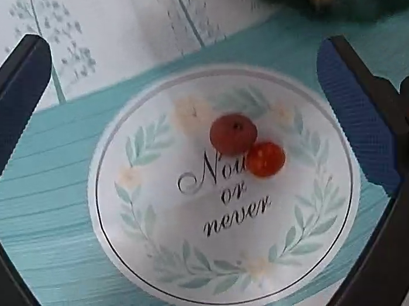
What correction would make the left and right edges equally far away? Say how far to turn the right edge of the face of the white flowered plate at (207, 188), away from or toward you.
turn it away from me by 2 degrees

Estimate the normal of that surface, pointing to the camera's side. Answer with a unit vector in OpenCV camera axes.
[-0.04, -0.05, -1.00]

